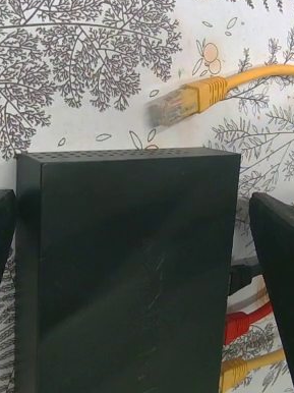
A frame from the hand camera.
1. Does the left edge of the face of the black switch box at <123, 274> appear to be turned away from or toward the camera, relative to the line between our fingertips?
toward
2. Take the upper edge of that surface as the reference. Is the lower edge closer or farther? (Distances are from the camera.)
farther
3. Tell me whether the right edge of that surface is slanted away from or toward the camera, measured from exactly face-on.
away
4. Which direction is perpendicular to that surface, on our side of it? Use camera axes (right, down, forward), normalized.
[0.58, 0.22, -0.78]
